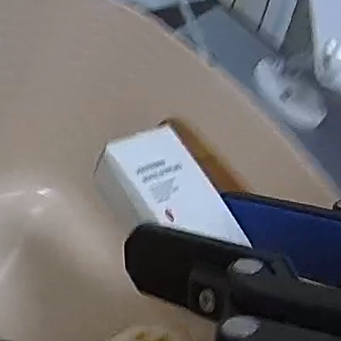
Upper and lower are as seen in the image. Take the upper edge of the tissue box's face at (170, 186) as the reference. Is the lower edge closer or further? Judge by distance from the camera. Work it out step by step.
Normal (right, down, forward): [0.46, -0.60, -0.66]
Result: closer

